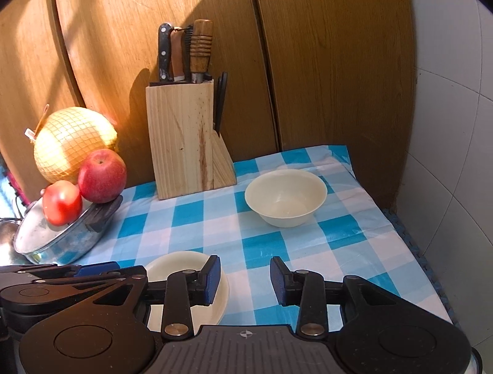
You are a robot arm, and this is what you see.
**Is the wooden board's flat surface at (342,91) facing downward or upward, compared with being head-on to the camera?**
Down

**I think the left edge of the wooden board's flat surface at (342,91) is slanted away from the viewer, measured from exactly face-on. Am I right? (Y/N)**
N

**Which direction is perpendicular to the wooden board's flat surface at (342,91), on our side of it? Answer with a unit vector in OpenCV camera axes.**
x=0.12, y=0.56, z=-0.82

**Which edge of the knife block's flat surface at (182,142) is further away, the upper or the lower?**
Lower

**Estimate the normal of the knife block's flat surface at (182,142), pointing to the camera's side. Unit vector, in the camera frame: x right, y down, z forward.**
x=0.11, y=0.54, z=-0.84

